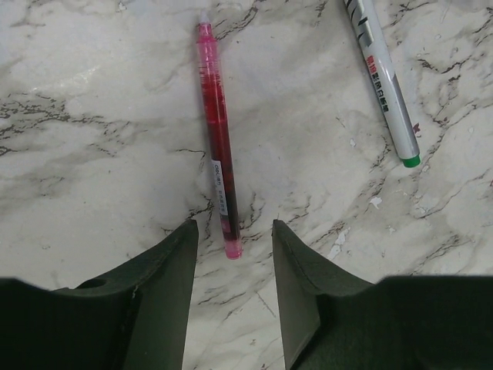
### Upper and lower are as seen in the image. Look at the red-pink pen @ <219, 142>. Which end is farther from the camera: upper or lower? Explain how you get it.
Ends: upper <201, 12>; lower <234, 258>
Axis, lower to upper (right, down, forward): (-0.10, -0.91, -0.39)
Result: lower

